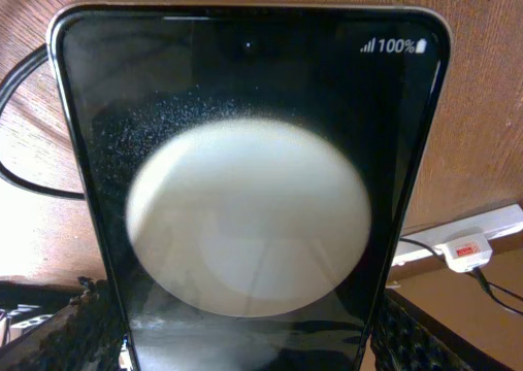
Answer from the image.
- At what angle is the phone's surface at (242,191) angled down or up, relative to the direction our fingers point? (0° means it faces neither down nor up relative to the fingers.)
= 2° down
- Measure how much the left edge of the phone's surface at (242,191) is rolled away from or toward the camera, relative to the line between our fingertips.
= 0°
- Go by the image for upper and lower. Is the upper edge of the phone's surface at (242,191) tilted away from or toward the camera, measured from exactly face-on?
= Toward
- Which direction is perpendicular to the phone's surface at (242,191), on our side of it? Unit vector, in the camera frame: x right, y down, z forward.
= [0.02, 0.48, -0.88]
